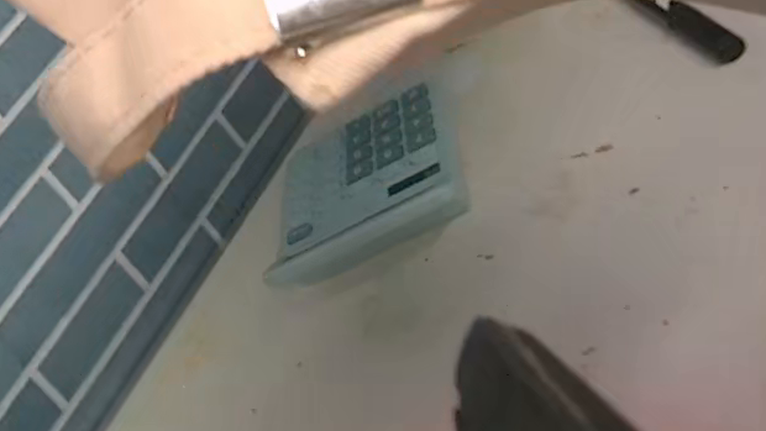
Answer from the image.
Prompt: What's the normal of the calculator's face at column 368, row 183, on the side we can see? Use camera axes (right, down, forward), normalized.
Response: x=-0.53, y=-0.69, z=-0.49

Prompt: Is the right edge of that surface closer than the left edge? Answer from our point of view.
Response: Yes.

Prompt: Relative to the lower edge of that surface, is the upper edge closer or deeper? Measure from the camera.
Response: Deeper.

